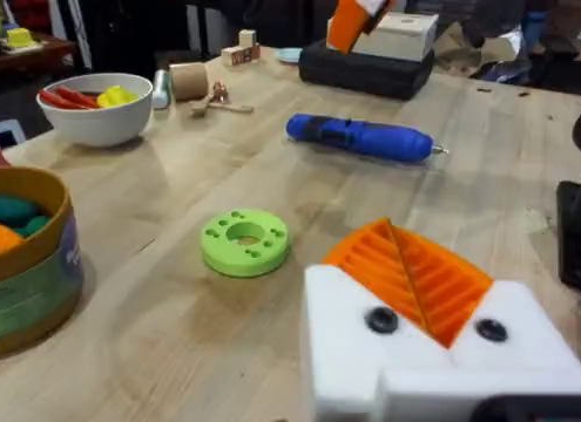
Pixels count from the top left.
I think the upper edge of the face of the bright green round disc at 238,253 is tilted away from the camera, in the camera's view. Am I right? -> yes
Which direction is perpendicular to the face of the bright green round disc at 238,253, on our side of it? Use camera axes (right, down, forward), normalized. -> (0.02, -0.81, -0.59)
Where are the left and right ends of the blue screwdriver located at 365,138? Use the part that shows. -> 287,123 and 447,153
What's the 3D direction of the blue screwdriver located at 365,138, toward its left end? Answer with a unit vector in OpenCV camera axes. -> (-0.91, -0.24, 0.33)
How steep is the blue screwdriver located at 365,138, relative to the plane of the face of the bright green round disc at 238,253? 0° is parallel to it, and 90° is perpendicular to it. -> 1 degree
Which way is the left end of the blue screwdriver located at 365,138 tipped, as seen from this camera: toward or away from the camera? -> away
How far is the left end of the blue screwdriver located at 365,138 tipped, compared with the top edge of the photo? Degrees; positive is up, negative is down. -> 11
